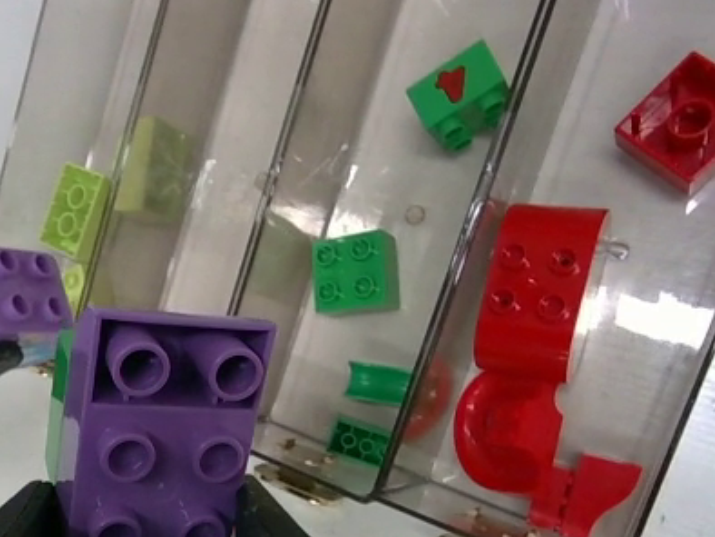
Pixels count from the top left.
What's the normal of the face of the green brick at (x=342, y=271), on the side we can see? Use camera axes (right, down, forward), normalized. [-0.34, -0.17, -0.93]
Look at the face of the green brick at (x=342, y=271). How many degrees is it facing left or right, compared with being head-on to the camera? 21° left
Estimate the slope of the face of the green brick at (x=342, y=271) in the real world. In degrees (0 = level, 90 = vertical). 1°
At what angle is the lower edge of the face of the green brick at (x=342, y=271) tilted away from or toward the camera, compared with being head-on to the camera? 10° toward
